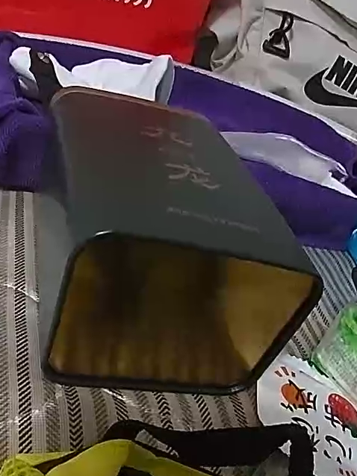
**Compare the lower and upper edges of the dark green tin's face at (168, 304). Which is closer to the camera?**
The upper edge.

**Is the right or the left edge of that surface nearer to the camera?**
The left edge.

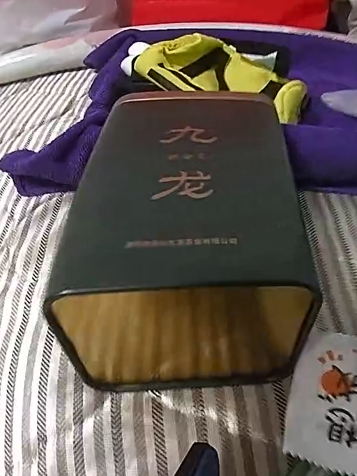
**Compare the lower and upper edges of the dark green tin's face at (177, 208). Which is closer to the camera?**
The lower edge.

